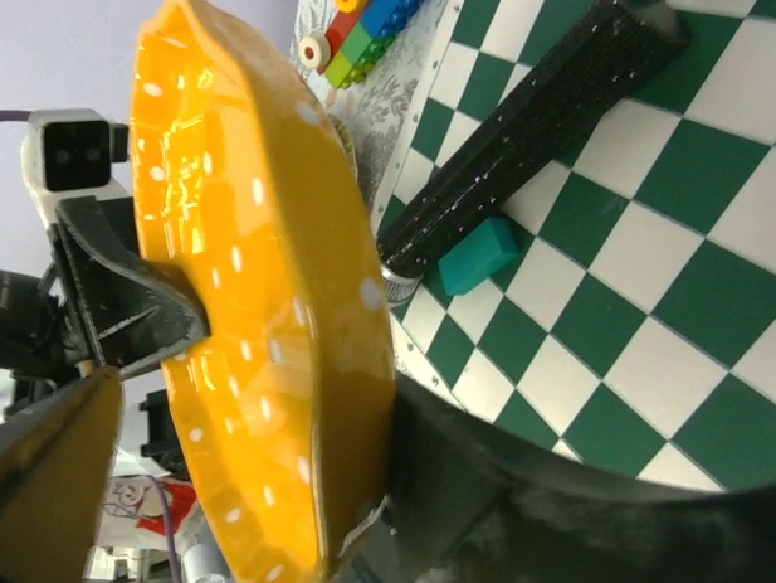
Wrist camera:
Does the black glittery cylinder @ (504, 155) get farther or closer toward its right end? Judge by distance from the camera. Closer
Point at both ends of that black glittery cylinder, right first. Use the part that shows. (663, 2) and (385, 271)
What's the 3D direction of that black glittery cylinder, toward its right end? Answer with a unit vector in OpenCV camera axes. [0.52, -0.49, -0.70]
